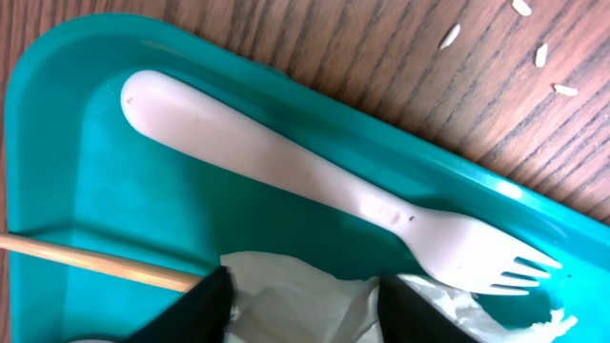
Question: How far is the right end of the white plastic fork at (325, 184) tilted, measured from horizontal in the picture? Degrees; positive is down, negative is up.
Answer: 25

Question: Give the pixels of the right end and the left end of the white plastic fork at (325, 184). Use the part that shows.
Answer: (549, 291) and (122, 88)

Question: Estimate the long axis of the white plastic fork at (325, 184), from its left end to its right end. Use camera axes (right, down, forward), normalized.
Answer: x=0.90, y=0.43, z=0.03

